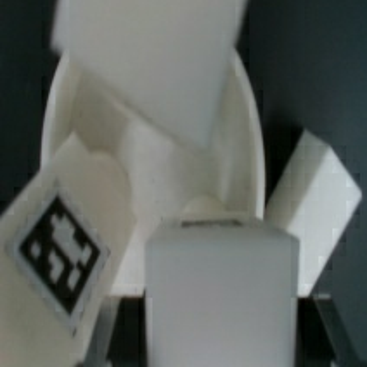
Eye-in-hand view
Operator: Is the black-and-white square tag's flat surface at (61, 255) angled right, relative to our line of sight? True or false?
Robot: true
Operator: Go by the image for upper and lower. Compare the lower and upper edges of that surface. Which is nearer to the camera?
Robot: lower
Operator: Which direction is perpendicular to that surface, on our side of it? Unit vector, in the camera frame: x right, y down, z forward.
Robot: [0.66, -0.59, -0.46]
